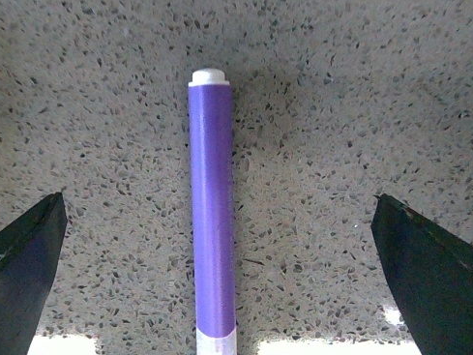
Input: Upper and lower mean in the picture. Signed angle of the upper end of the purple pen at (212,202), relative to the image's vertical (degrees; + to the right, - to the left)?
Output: -3
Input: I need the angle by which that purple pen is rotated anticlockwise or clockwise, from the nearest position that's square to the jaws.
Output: anticlockwise by 5 degrees
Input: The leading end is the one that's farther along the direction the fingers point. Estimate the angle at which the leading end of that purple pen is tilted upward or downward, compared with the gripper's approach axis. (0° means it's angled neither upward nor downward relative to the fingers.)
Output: upward by 63 degrees
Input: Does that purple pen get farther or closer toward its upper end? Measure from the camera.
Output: closer
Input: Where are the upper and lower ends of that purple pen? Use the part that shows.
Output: (206,69) and (218,354)
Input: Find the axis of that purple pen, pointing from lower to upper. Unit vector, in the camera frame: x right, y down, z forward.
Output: [-0.03, -0.98, -0.19]
